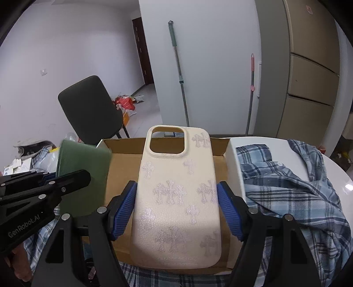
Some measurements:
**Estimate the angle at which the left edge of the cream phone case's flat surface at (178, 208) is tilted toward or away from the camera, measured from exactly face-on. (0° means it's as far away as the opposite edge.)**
toward by 4°

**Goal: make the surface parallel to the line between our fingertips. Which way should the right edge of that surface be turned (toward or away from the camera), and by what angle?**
turn it toward the camera by 3°

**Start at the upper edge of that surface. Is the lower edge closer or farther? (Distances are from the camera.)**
closer

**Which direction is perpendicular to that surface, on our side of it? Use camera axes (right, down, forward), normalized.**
(0.06, -0.65, -0.76)

